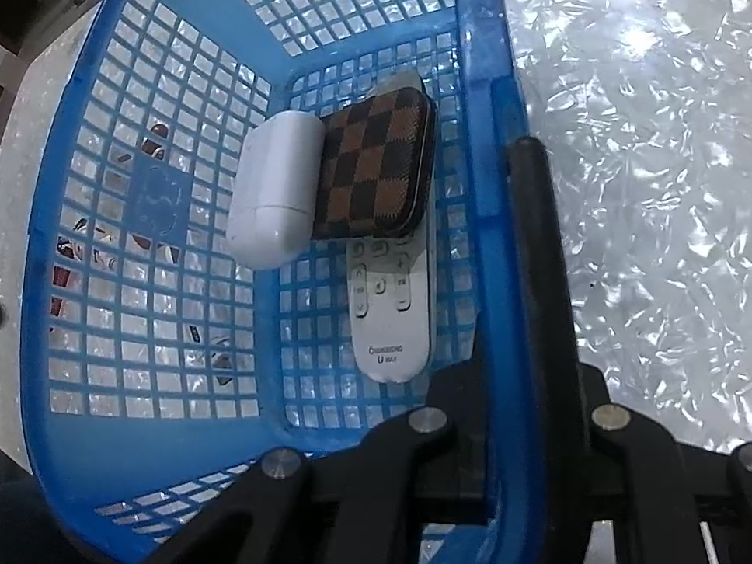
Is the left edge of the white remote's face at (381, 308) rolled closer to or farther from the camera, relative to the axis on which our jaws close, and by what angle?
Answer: farther by 28 degrees
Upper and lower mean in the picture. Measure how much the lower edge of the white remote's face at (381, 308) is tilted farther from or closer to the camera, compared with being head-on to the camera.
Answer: closer by 4 degrees
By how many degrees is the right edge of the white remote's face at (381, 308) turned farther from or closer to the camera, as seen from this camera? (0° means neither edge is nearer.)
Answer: closer by 43 degrees
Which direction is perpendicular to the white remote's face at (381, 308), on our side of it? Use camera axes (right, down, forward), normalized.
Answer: x=-0.70, y=-0.09, z=-0.71
